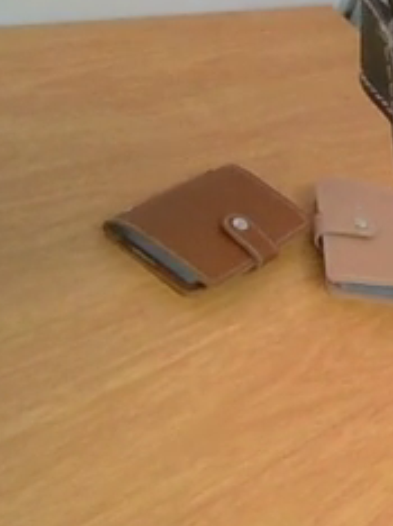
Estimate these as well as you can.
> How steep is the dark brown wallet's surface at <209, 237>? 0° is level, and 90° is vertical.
1°
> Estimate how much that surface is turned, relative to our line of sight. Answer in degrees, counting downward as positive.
-48
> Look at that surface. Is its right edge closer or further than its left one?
further
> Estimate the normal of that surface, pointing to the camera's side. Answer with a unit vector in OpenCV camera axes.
[0.21, -0.71, -0.68]
